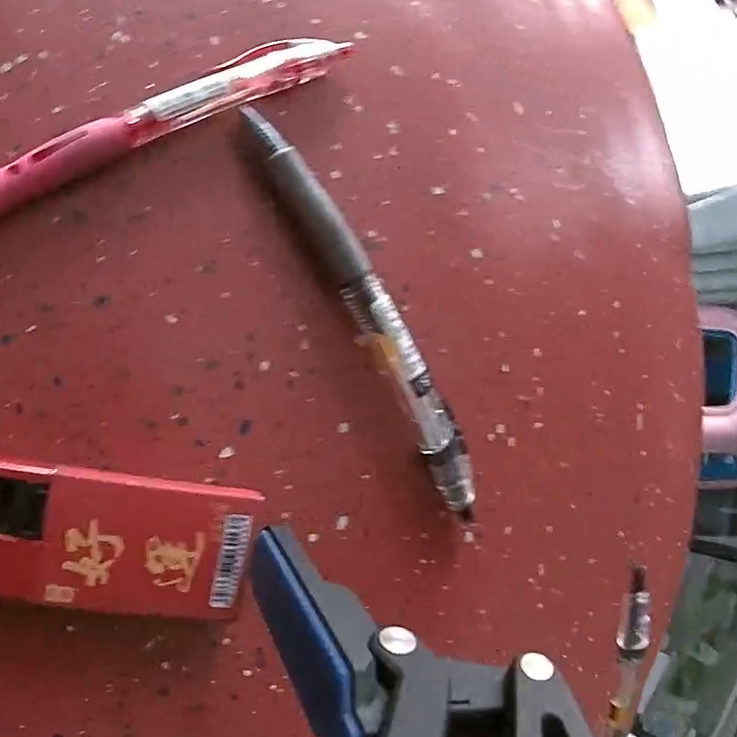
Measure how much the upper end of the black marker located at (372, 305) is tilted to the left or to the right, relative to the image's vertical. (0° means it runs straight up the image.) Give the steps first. Ends: upper (239, 109); lower (471, 520)
Result: left by 29°
